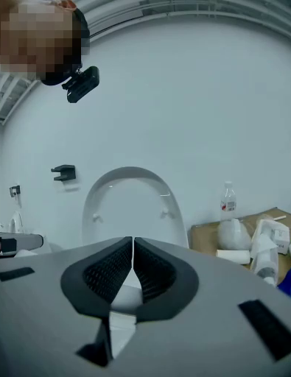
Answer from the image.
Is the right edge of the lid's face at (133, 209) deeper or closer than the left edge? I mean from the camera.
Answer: Closer.
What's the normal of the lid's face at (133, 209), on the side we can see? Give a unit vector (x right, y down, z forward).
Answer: x=-0.13, y=-0.09, z=-0.99
